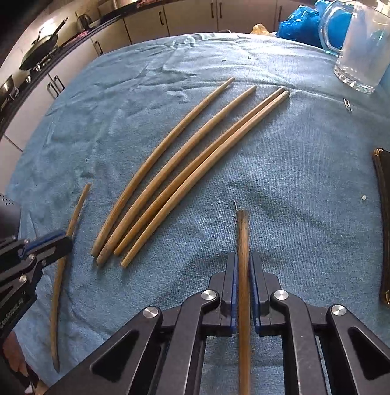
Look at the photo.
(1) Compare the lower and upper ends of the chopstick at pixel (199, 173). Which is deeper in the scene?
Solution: The upper end.
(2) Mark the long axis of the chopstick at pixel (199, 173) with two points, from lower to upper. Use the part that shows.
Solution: (122, 266) and (289, 91)
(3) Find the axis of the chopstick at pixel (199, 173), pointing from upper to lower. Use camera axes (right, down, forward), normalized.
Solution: [-0.66, 0.74, -0.15]
